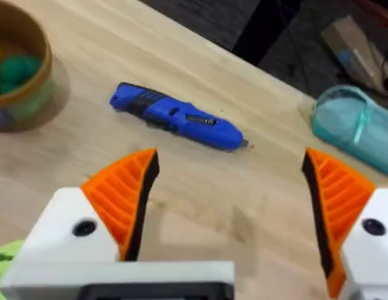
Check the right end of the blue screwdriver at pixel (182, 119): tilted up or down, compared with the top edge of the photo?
down
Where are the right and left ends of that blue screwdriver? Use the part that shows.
(247, 144) and (113, 92)
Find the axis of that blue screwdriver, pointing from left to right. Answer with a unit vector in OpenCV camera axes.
x=0.93, y=0.36, z=0.07
